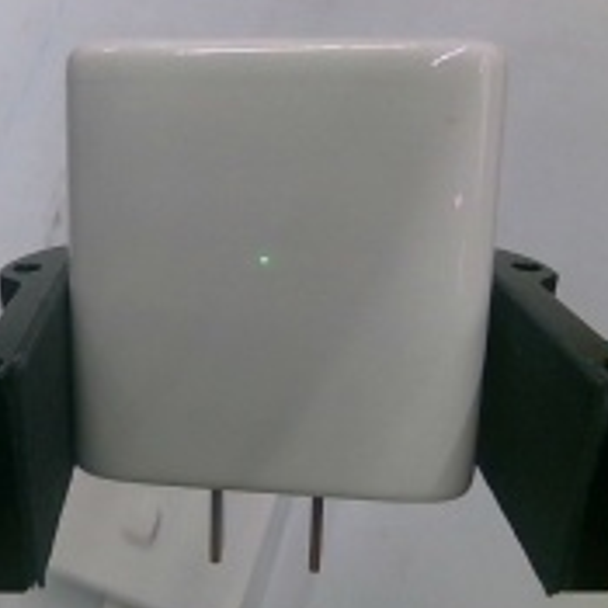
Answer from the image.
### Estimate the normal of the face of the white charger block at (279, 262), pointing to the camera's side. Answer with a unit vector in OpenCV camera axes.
[0.00, 0.20, -0.98]

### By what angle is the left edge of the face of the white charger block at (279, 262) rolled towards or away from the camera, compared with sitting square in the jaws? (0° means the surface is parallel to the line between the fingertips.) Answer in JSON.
{"direction": "away", "degrees": 7}

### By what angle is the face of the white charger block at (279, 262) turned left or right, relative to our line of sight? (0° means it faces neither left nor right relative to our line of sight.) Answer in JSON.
{"direction": "left", "degrees": 2}

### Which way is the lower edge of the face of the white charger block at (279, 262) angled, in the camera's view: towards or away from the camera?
away

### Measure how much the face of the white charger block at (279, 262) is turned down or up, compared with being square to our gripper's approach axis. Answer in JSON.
{"direction": "up", "degrees": 6}

